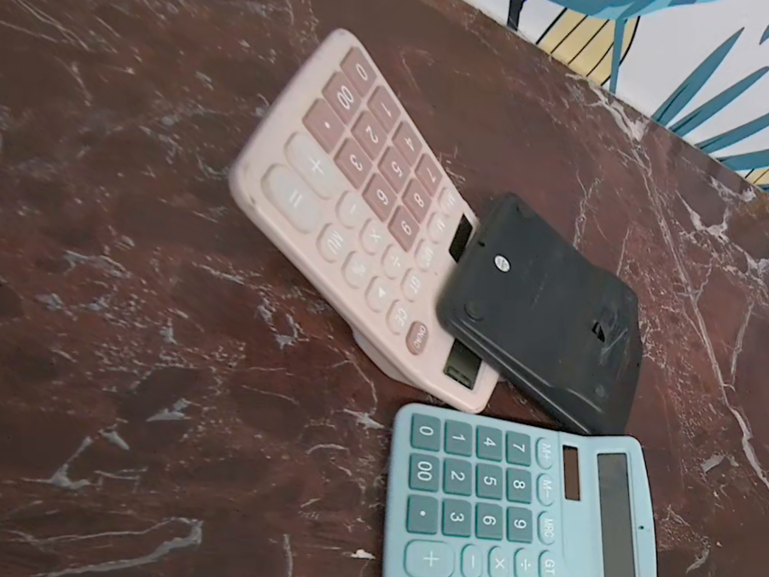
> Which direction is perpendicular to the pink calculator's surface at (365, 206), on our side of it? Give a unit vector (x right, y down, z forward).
[0.68, -0.30, -0.67]
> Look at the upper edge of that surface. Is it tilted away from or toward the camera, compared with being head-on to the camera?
away from the camera
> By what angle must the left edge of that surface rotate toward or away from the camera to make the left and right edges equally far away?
turn it 46° away from the camera
